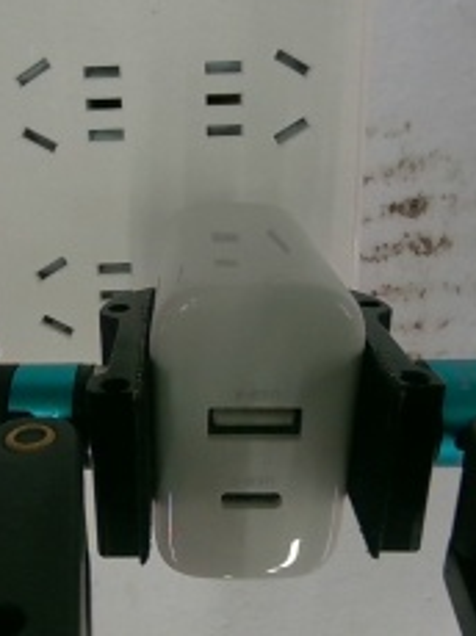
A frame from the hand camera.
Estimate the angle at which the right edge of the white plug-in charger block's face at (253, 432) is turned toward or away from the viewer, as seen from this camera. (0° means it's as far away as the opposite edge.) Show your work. Normal (right, down, forward): [0.11, 0.33, -0.94]
Result: 9° away
